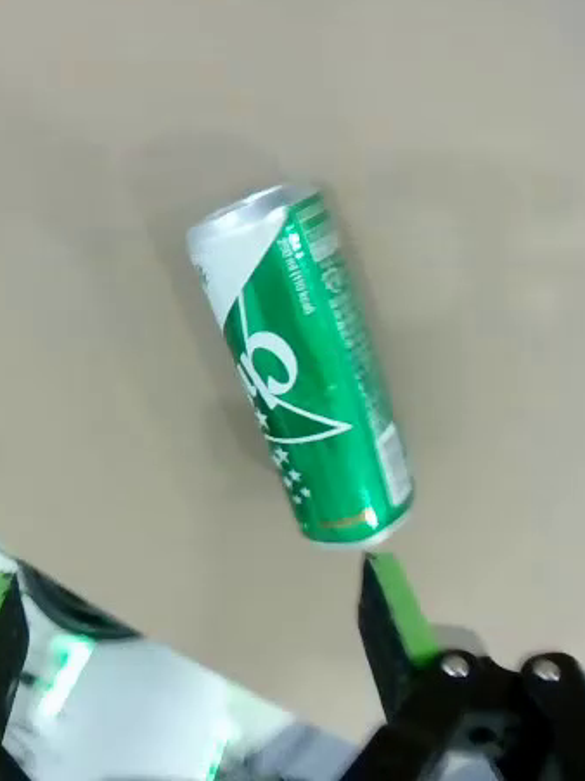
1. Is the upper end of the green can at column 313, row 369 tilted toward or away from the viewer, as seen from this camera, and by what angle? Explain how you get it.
Ends: upper column 252, row 194; lower column 366, row 546
Axis, lower to upper (right, down, forward): x=-0.30, y=-0.89, z=-0.34
Result: Toward the viewer by 20 degrees.
